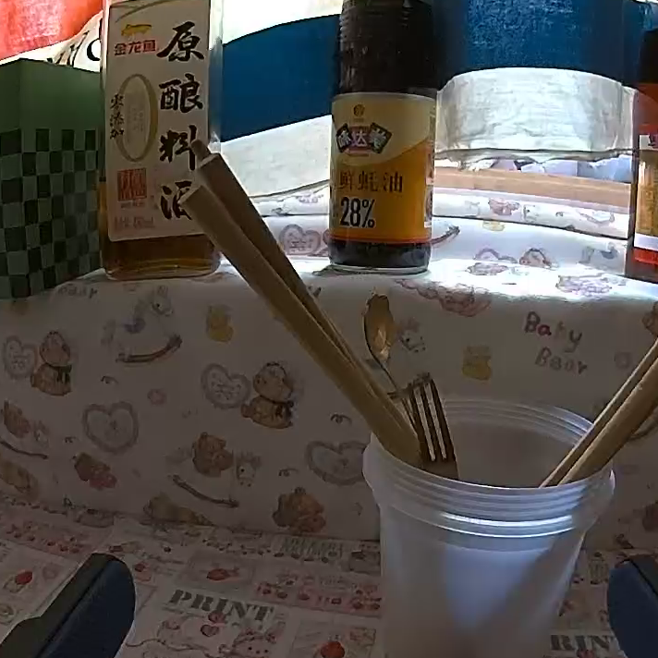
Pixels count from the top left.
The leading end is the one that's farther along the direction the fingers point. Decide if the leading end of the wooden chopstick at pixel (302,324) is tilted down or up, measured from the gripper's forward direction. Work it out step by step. Ends: lower (417,460); upper (188,188)
Axis, upper to lower (right, down, forward): [0.54, 0.67, 0.50]
Fingers: [0.07, -0.14, 0.99]
Result: down
